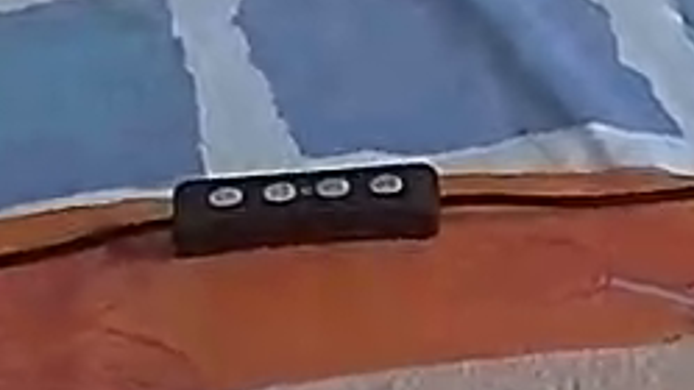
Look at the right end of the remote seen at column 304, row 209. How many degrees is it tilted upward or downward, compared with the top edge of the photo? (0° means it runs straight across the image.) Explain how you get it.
Ends: right column 441, row 200; left column 168, row 222
Result: 5° up

